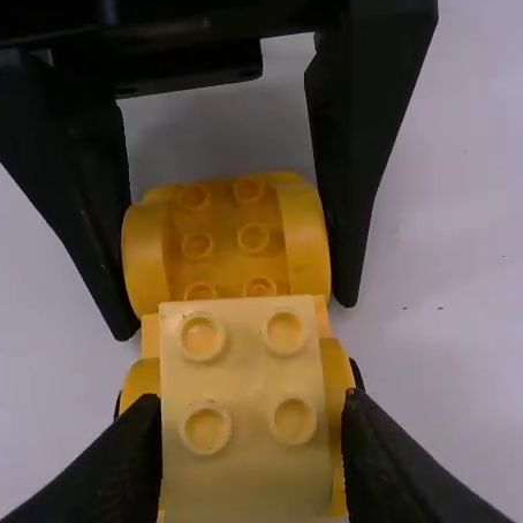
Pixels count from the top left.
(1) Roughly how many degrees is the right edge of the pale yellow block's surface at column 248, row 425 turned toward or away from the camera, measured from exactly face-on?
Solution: 2 degrees away from the camera
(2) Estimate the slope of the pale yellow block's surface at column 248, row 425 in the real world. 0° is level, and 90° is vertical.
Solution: 13 degrees
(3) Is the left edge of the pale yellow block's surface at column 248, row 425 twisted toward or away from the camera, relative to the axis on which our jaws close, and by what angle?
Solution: 3 degrees toward the camera
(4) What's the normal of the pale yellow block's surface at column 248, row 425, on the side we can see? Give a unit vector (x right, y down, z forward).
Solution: x=0.07, y=-0.19, z=-0.98
